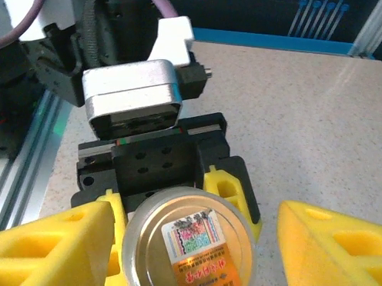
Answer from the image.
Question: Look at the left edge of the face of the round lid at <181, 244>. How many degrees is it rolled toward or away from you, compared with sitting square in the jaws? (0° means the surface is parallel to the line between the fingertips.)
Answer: 4 deg toward

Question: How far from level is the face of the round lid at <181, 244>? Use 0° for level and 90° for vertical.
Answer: 23 deg

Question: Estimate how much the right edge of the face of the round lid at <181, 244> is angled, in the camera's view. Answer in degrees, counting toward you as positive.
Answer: -2

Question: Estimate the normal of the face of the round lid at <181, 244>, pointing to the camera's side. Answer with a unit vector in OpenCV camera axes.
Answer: x=0.06, y=-0.26, z=-0.96

